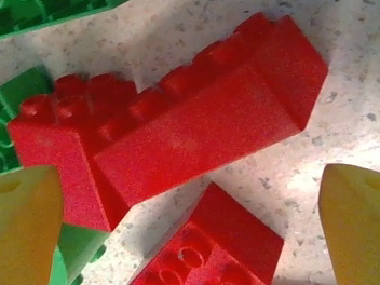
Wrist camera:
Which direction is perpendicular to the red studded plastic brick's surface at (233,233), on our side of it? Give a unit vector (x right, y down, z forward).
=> [0.39, -0.52, -0.76]
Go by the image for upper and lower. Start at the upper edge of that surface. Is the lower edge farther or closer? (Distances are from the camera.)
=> closer
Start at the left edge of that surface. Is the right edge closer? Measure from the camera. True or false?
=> false
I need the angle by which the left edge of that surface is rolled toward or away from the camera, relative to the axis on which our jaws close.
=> toward the camera by 24°
